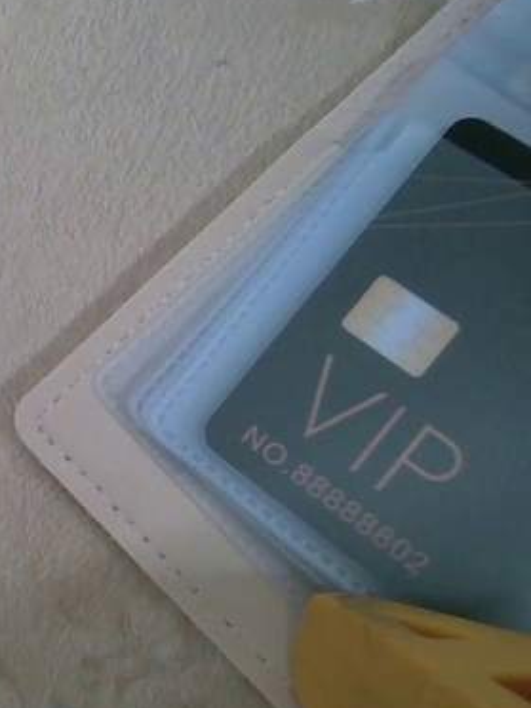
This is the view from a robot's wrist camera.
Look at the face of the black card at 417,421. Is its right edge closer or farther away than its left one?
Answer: Farther away.
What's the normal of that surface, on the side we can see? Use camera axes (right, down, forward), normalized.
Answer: [0.17, -0.14, -0.97]
